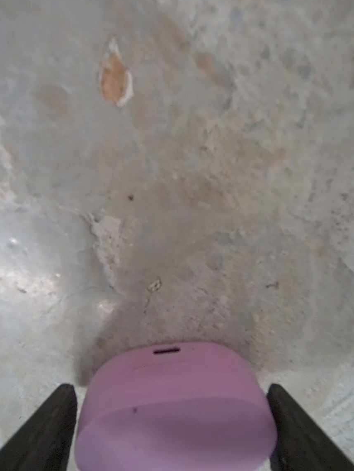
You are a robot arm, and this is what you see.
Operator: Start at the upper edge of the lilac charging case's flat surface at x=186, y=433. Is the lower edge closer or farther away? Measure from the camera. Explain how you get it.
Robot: Normal (right, down, forward): [0.09, 0.20, -0.98]
Result: Farther away
